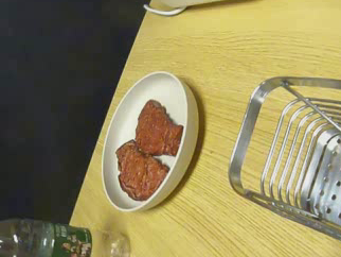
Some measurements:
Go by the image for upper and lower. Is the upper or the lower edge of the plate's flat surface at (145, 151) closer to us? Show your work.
Normal (right, down, forward): (-0.78, -0.31, -0.54)
Result: the lower edge
